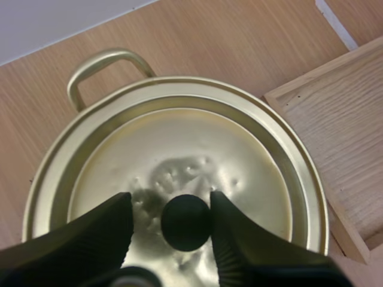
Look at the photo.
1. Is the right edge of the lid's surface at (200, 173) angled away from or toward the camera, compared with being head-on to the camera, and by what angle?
away from the camera by 7 degrees
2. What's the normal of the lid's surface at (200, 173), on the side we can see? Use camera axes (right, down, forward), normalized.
[0.07, -0.25, -0.97]
